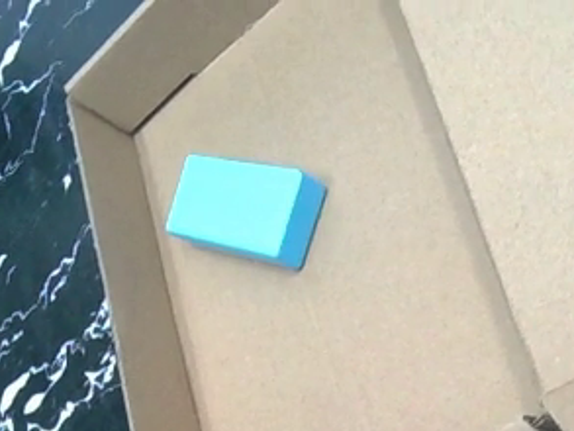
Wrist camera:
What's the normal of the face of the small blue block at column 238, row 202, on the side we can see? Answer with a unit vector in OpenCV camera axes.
(-0.63, -0.34, -0.70)
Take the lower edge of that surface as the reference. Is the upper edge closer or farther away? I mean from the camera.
Farther away
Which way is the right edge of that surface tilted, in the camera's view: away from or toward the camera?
Toward
